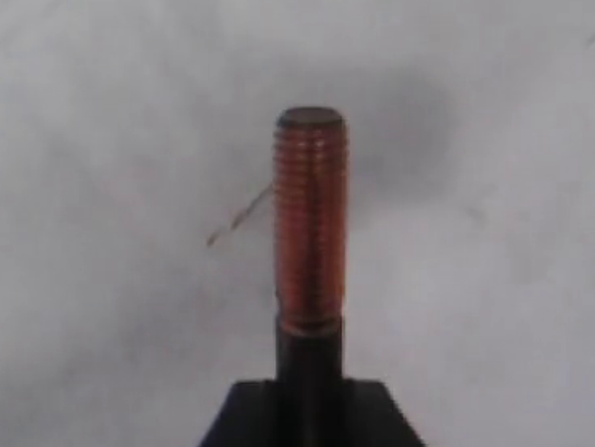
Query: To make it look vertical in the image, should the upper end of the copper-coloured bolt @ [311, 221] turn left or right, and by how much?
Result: 0°.
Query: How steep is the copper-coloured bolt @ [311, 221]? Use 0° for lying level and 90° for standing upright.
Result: 8°.
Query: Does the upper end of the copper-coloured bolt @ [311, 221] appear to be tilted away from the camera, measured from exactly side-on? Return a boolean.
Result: False
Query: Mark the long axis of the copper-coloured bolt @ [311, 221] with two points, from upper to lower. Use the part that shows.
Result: [311, 107] and [310, 335]
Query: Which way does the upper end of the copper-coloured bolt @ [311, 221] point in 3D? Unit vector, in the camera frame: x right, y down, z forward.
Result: [0.00, -0.96, -0.28]
